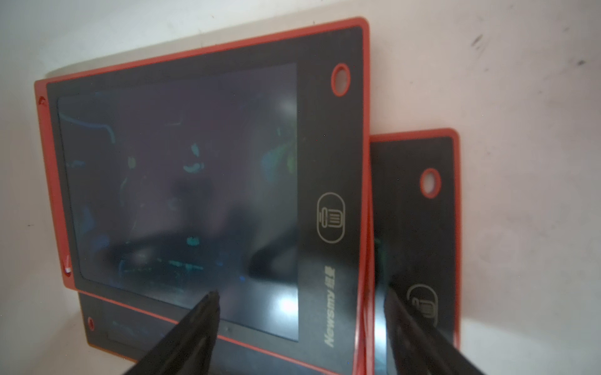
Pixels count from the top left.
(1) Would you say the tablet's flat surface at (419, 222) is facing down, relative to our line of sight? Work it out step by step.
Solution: Normal (right, down, forward): [-0.29, 0.12, -0.95]
Result: yes
